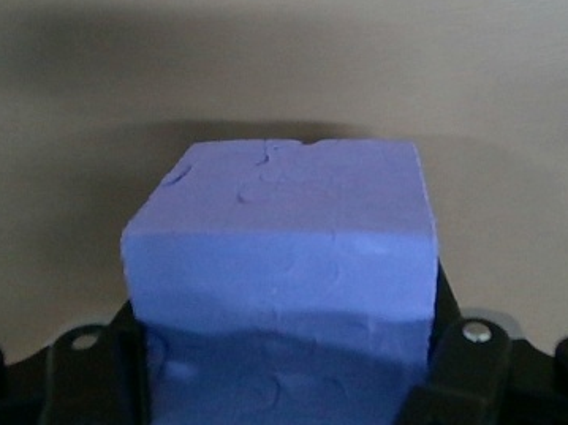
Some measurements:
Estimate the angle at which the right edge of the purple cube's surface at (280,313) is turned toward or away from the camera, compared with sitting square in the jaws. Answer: 3° toward
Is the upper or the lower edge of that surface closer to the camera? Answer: upper
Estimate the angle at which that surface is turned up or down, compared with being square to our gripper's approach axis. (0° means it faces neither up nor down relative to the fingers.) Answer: 0°
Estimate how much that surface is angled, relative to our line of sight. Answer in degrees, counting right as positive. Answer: -9
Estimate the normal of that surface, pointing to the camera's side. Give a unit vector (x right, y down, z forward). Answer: [-0.13, 0.36, -0.92]
